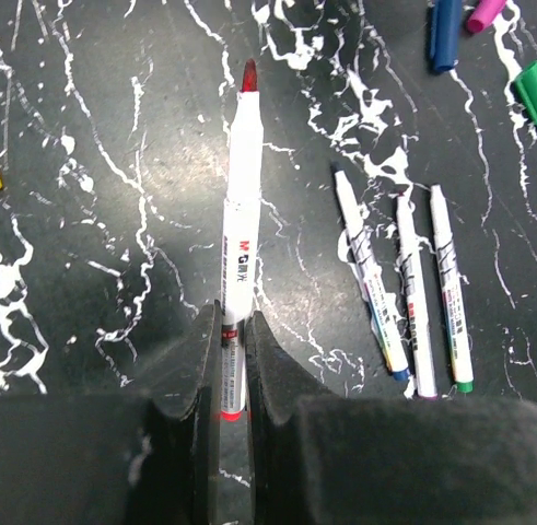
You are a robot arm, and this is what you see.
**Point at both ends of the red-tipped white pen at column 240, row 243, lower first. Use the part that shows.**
column 228, row 420 and column 252, row 59

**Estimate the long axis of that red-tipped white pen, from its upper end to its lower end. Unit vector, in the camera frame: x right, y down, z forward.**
x=-0.09, y=0.86, z=0.51

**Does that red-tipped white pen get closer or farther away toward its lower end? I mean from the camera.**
farther away

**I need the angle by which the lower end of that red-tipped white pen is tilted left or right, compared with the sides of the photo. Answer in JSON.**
{"direction": "left", "degrees": 4}

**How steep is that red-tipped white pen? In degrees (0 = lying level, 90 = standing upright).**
27 degrees

